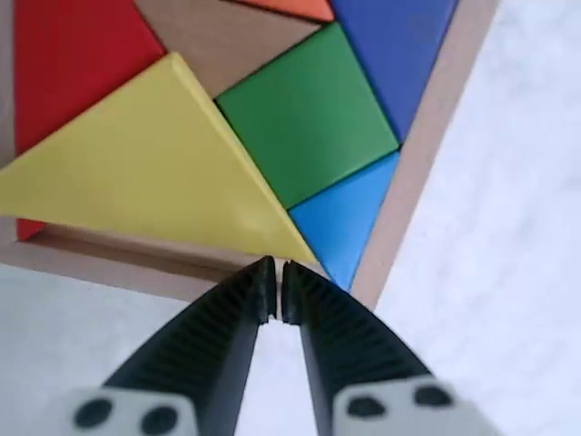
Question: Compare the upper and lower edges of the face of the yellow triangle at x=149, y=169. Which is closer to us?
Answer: Upper

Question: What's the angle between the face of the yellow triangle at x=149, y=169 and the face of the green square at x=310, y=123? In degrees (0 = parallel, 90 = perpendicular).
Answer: 6 degrees

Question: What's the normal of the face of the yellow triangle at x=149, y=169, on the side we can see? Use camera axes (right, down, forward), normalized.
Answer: [-0.03, 0.47, -0.88]

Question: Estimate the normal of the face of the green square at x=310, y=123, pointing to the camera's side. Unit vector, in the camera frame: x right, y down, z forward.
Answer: [-0.03, 0.38, -0.92]

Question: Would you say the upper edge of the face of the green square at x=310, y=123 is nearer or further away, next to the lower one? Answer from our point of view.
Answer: Nearer

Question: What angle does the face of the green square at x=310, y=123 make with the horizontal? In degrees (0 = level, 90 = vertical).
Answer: 1 degree

